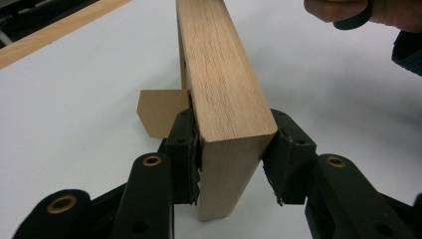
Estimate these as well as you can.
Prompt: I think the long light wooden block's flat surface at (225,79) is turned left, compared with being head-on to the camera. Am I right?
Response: No

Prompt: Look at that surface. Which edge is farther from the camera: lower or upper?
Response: Upper

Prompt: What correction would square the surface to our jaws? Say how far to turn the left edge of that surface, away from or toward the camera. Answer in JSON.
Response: {"turn": "away", "degrees": 4}

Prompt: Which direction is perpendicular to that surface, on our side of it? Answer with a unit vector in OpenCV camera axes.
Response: (0.08, -0.58, -0.81)

